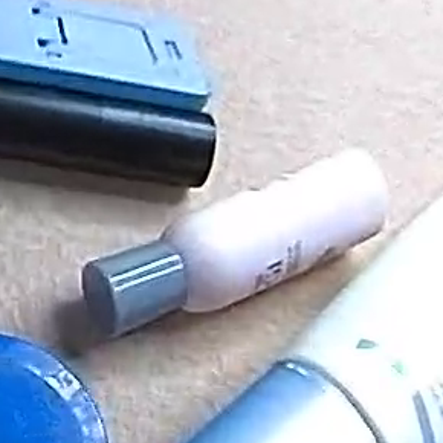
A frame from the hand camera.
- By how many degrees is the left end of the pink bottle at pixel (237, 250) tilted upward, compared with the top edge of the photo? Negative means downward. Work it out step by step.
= Ends: left (84, 311); right (385, 182)
Result: -23
